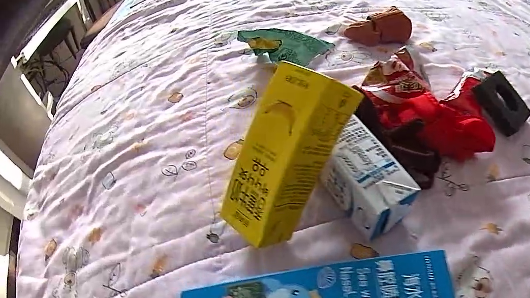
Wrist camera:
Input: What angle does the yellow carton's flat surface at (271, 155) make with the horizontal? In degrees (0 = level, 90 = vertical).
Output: 45°
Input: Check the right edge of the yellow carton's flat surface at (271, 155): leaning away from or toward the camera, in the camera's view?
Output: toward
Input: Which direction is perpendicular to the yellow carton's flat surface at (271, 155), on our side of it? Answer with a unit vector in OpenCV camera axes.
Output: [-0.70, -0.07, -0.71]
